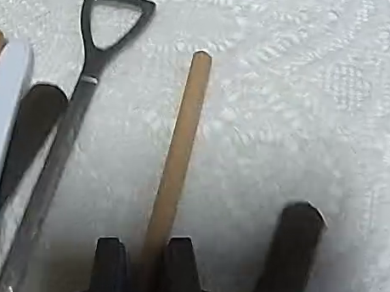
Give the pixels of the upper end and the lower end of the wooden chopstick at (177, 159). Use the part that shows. (204, 51) and (149, 266)
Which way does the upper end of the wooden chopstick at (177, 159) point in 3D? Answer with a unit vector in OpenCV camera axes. [0.21, -0.86, 0.46]
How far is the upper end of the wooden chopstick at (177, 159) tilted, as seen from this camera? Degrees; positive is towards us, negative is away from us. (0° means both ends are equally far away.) -27
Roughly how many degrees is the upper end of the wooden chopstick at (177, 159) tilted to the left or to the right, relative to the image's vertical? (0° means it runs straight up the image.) right by 14 degrees
